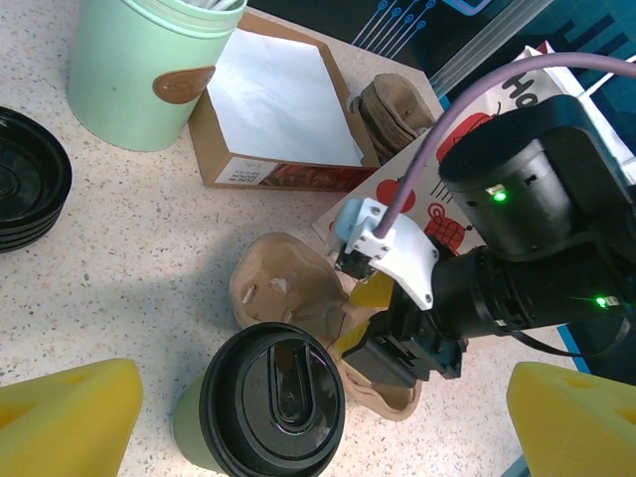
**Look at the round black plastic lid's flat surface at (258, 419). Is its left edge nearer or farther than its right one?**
nearer

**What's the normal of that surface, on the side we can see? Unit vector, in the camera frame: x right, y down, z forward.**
[0.59, -0.43, -0.69]

